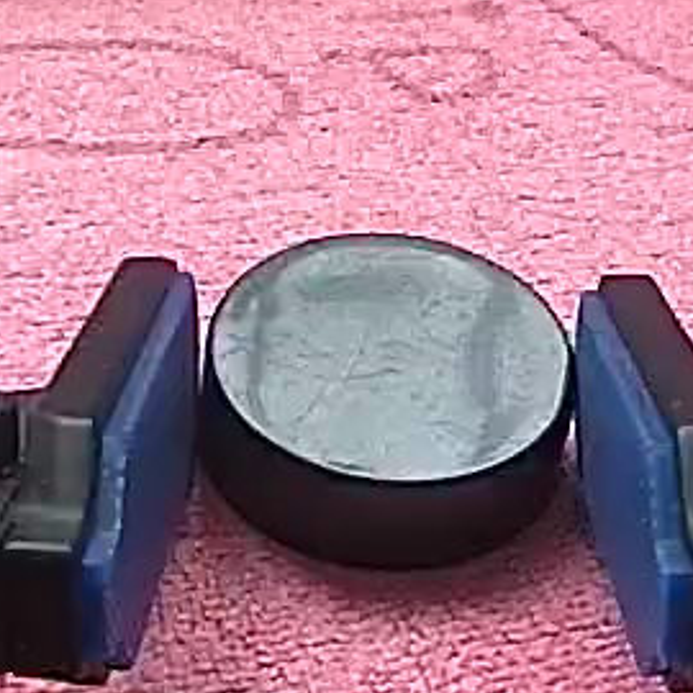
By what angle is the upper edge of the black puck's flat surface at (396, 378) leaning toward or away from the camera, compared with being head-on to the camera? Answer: away by 30 degrees
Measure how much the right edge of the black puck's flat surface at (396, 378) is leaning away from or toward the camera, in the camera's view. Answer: away by 6 degrees
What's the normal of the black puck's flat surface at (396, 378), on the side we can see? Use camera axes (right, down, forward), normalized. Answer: x=0.07, y=-0.51, z=-0.86
